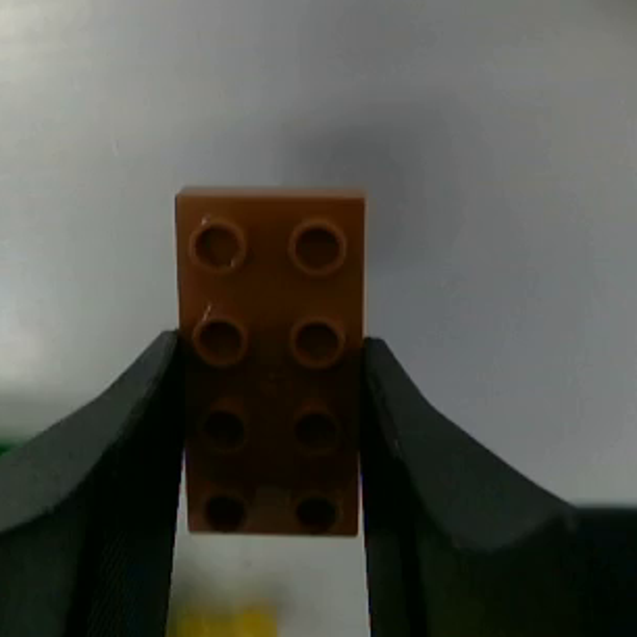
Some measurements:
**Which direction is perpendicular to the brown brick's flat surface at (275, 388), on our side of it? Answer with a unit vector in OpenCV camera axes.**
x=-0.04, y=0.28, z=-0.96

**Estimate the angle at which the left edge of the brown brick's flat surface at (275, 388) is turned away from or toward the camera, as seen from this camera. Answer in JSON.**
{"direction": "away", "degrees": 6}

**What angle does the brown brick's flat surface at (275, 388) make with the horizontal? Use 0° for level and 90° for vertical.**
14°

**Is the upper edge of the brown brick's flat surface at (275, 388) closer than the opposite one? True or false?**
True

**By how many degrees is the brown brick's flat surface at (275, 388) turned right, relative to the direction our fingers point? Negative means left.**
-3

